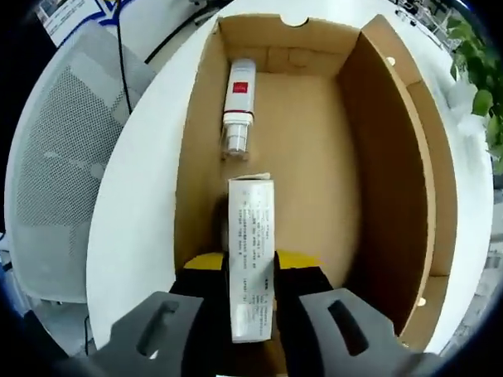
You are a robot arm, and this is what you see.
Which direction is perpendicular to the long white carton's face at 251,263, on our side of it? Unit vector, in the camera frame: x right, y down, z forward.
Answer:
[0.09, -0.21, -0.97]
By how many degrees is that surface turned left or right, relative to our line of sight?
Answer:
right by 6 deg
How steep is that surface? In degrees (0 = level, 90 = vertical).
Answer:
10 deg
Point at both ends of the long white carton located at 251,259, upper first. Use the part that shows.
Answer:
251,172 and 251,343
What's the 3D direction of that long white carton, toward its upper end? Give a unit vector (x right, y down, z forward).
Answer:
[0.00, -0.98, 0.21]
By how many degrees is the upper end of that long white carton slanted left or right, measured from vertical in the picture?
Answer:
0 deg
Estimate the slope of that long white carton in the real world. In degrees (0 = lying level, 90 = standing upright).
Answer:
4 deg
